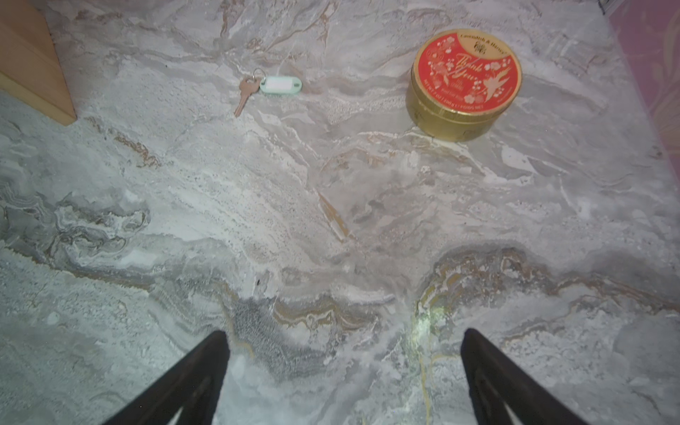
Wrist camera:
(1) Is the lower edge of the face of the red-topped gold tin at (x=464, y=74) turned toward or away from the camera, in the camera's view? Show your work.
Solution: Normal (right, down, forward): x=-0.07, y=-0.30, z=-0.95
Result: toward
